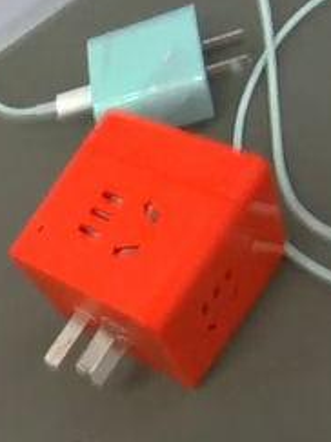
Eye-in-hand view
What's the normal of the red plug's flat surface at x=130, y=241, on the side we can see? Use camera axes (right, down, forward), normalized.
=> (-0.22, -0.47, -0.85)
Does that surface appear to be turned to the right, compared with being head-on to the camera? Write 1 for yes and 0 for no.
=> 0
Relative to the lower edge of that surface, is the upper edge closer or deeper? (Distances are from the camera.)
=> deeper
